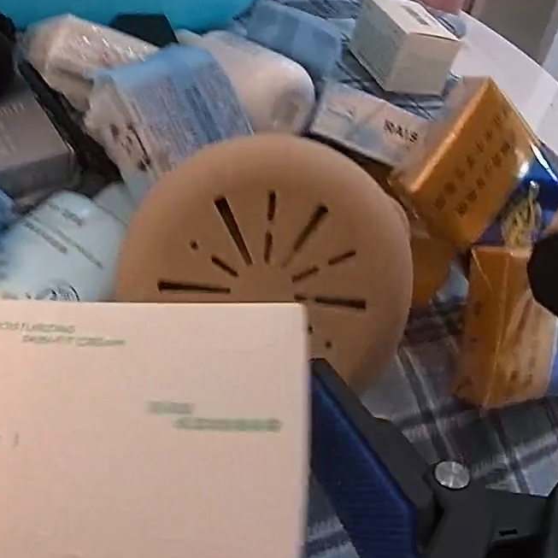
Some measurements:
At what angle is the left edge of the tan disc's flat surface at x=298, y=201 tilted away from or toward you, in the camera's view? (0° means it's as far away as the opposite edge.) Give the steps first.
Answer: Normal (right, down, forward): x=0.05, y=0.10, z=-0.99
Result: toward by 5°
